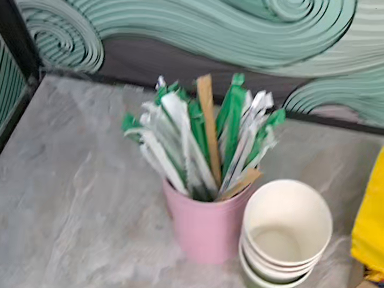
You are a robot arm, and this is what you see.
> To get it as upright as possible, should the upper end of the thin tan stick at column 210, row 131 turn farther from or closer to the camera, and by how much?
turn it closer to the camera by 24 degrees
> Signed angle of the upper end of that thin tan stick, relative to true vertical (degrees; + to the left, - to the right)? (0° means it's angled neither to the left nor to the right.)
8
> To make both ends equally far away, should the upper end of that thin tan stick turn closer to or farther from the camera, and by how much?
turn it farther from the camera by 27 degrees
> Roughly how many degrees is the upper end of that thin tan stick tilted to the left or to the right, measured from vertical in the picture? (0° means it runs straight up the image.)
to the left by 8 degrees
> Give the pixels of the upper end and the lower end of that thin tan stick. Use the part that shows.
column 203, row 75 and column 218, row 184
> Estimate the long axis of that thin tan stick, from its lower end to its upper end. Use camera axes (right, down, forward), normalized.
[-0.15, -0.87, -0.46]
